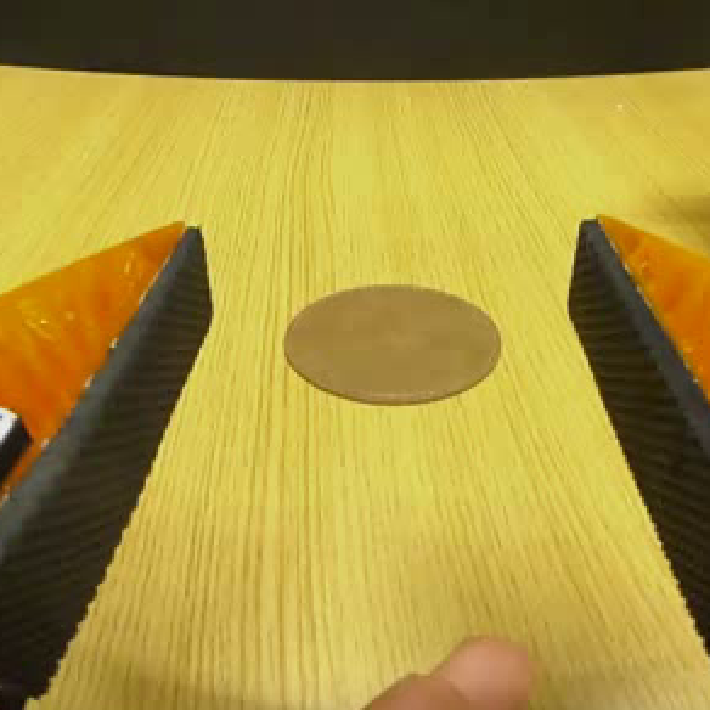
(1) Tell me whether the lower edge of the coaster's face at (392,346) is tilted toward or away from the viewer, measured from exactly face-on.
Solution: toward
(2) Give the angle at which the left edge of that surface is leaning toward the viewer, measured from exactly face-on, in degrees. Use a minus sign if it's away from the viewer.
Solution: 1
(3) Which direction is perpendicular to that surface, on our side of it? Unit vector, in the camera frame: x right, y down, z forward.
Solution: x=-0.01, y=-0.73, z=-0.68
